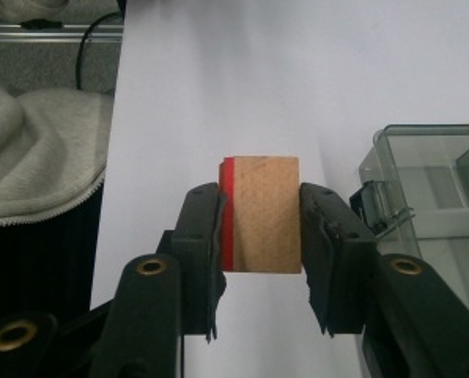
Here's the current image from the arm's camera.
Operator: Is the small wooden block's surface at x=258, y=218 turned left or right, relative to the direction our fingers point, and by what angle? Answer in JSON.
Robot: {"direction": "left", "degrees": 3}
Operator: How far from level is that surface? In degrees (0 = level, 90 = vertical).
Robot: 20 degrees
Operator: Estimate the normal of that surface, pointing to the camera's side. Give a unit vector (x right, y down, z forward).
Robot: [-0.03, -0.11, -0.99]
